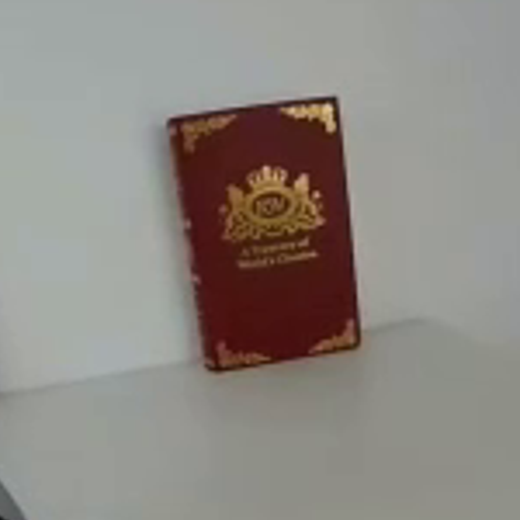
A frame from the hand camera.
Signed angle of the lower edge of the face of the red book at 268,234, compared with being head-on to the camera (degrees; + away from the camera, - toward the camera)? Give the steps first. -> Normal (right, down, forward): x=0.14, y=0.14, z=-0.98
Result: 5
